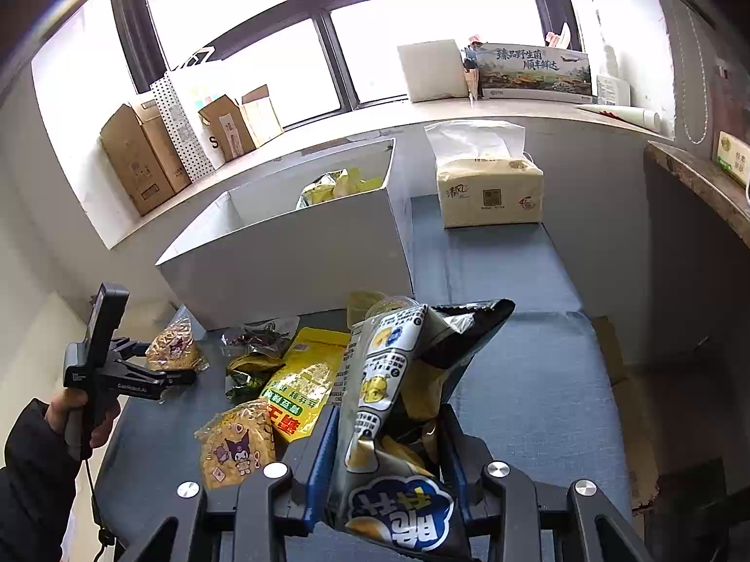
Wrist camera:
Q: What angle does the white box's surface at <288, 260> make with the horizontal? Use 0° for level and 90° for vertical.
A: 90°
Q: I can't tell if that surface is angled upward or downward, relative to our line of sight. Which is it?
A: Down
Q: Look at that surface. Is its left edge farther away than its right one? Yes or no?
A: Yes
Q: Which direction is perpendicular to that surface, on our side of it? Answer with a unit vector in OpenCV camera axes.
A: x=-0.08, y=0.63, z=-0.77
